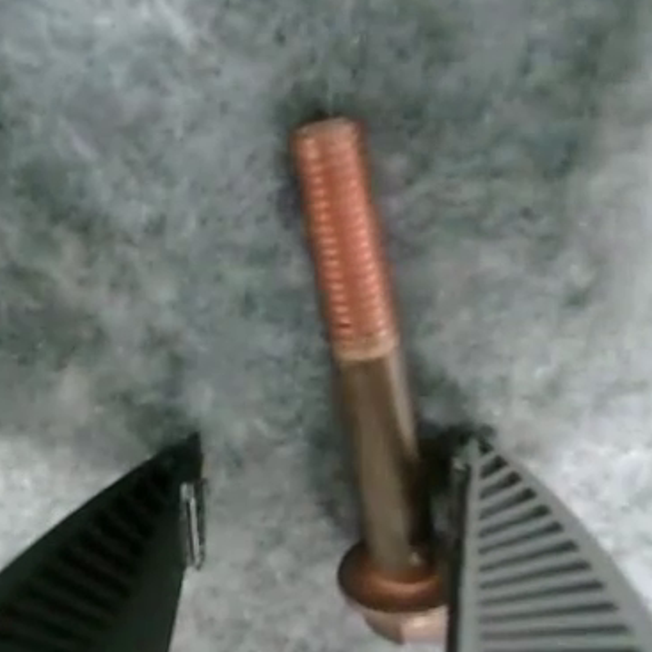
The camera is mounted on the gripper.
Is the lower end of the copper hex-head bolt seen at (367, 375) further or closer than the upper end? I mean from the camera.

Further.

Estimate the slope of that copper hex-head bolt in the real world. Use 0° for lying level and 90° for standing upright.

6°.

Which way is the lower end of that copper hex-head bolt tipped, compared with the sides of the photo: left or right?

Right.

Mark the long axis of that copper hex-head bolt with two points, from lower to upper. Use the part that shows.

(412, 641) and (324, 120)

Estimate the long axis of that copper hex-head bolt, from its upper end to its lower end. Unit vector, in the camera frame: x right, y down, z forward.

x=0.17, y=0.93, z=0.31

